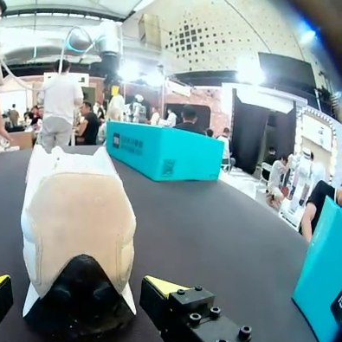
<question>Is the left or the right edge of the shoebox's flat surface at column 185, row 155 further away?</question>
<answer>Right.</answer>
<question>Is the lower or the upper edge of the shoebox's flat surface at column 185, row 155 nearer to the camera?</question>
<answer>Upper.</answer>
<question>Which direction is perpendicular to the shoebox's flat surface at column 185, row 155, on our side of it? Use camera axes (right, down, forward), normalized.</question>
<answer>x=0.63, y=0.30, z=-0.71</answer>
